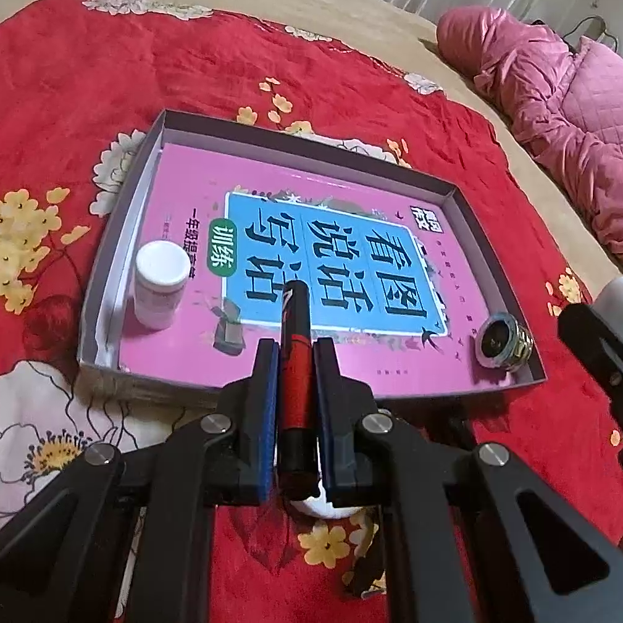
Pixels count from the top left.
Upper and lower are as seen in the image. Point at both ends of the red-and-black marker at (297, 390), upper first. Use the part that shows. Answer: (297, 280) and (297, 499)
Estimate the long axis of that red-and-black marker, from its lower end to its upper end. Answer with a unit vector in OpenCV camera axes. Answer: (-0.03, -0.64, 0.76)
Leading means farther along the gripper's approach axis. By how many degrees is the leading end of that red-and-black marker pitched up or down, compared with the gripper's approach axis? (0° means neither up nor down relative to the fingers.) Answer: up by 16 degrees
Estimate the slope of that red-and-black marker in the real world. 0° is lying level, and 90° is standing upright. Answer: 17 degrees
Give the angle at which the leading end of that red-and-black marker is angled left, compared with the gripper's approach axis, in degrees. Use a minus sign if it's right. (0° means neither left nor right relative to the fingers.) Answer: 0
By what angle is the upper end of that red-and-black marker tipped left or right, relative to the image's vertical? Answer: 0 degrees
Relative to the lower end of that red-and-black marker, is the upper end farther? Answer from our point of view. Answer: yep
